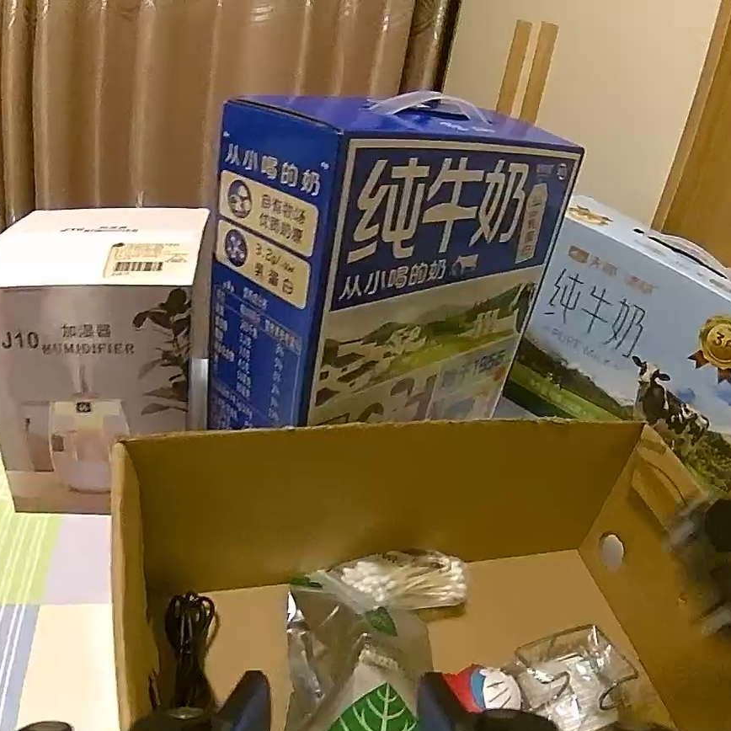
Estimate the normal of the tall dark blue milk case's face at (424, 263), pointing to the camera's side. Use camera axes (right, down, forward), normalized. (0.68, 0.46, -0.57)
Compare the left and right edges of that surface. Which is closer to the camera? left
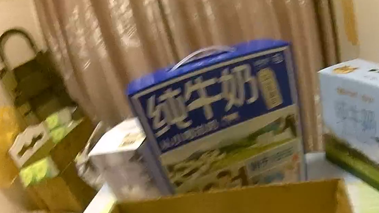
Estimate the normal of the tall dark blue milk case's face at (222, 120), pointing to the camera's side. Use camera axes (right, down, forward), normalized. (0.19, 0.24, -0.95)
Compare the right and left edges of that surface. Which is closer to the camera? left
